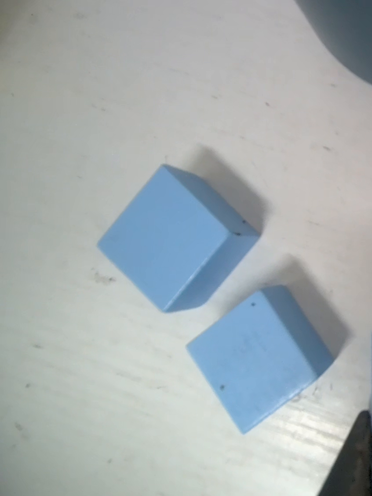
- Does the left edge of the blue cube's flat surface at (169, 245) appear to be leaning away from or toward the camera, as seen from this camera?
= away from the camera
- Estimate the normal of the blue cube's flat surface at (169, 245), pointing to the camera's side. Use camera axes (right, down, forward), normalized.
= (-0.65, -0.02, -0.76)
